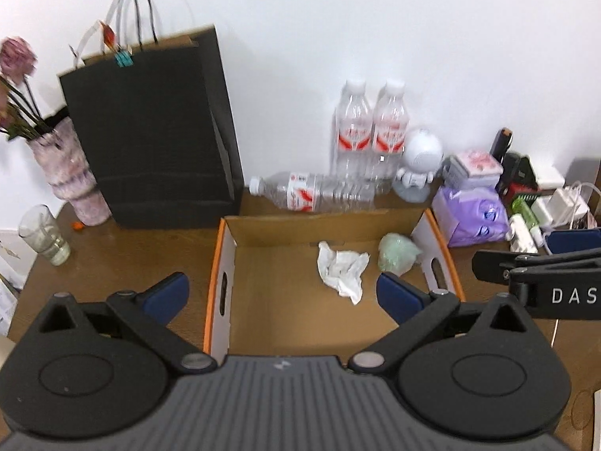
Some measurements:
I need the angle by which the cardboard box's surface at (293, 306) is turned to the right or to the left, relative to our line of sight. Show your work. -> Normal (right, down, forward): [-0.02, -0.64, -0.76]
Result: to the left by 2°
